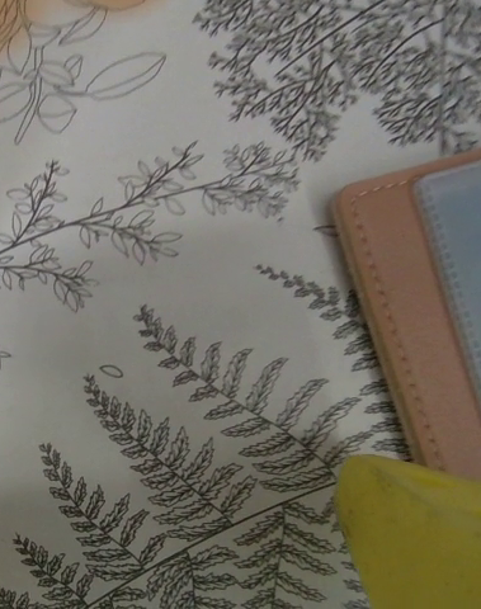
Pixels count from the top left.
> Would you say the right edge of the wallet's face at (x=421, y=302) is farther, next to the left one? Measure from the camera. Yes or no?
yes
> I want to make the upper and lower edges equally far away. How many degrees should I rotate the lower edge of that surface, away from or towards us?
turn it 7° away from us
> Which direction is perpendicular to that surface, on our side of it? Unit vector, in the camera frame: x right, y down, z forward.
[0.26, -0.09, -0.96]
